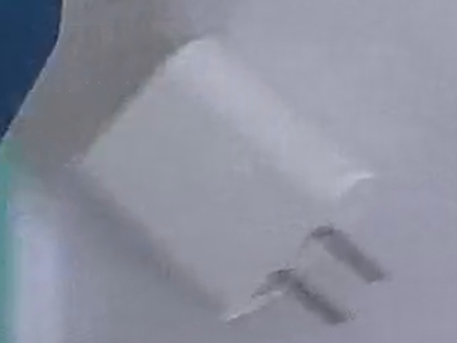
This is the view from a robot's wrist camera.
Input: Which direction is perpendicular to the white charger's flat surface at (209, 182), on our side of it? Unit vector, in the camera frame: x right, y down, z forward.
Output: (-0.29, 0.02, -0.96)
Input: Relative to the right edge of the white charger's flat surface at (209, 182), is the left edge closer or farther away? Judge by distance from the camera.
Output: farther away
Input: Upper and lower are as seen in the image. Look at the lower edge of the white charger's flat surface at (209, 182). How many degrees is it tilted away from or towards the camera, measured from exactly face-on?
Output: 2 deg away from the camera
